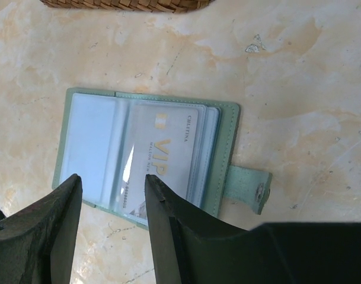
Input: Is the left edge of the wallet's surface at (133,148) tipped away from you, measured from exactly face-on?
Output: yes
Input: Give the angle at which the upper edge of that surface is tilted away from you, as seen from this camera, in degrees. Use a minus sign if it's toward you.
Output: 1
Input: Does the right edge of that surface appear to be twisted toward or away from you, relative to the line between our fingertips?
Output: toward
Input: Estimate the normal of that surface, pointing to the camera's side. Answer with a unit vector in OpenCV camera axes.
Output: (-0.37, -0.03, -0.93)
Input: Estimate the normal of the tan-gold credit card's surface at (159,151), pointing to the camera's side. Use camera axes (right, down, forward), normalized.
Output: (-0.34, -0.04, -0.94)
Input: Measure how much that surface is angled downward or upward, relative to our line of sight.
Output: 0 degrees
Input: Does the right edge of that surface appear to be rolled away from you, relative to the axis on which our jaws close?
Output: no
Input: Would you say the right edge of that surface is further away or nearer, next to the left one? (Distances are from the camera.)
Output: nearer
